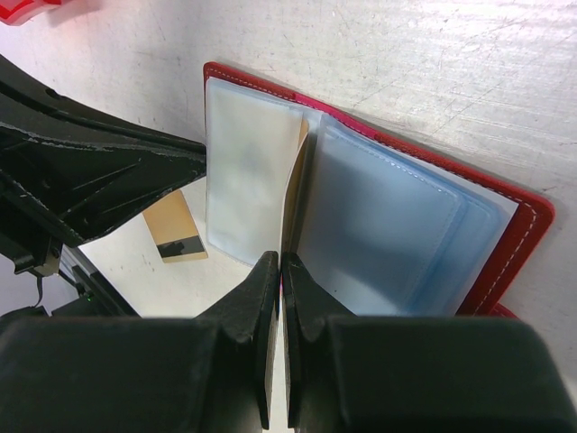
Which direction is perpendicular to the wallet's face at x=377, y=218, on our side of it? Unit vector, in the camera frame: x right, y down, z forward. x=-0.69, y=0.28, z=-0.67
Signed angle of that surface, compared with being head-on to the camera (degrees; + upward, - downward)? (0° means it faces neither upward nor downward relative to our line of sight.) -19
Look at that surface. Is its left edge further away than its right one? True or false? true
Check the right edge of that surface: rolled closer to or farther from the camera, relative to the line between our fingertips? closer to the camera
